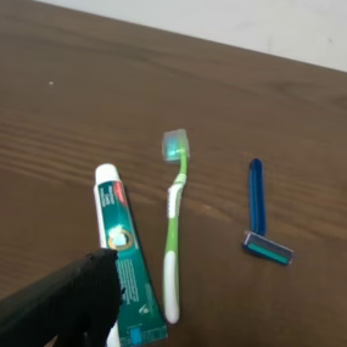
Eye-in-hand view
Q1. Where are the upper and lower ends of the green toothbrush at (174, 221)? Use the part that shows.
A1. (180, 129) and (167, 323)

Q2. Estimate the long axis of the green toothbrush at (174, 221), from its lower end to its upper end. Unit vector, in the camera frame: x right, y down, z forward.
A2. (0.04, -0.66, 0.75)

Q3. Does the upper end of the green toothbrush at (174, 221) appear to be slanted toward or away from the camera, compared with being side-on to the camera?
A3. Away.

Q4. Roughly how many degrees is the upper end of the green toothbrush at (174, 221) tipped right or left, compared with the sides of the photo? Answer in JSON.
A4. {"direction": "right", "degrees": 4}

